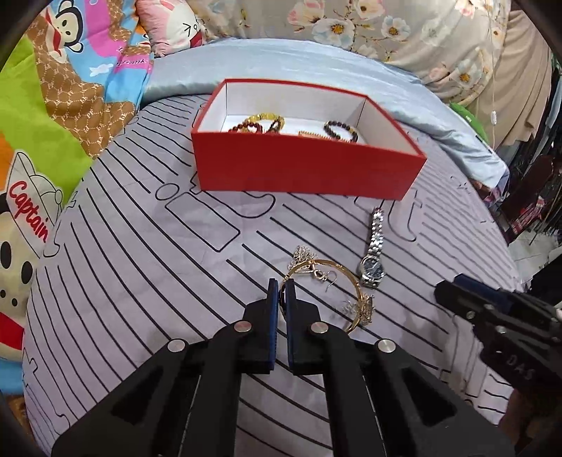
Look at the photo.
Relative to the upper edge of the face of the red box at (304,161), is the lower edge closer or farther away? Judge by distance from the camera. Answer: farther away
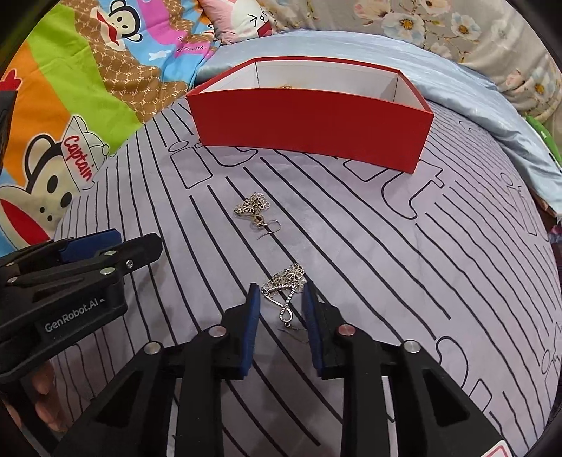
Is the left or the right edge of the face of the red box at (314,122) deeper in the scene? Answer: the left edge
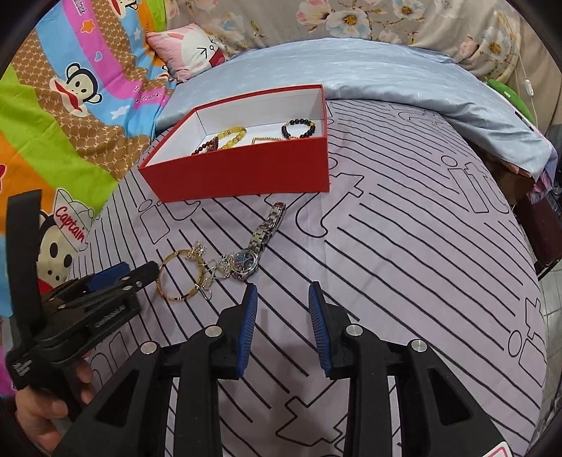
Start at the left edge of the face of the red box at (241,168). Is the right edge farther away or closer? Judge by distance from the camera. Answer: closer
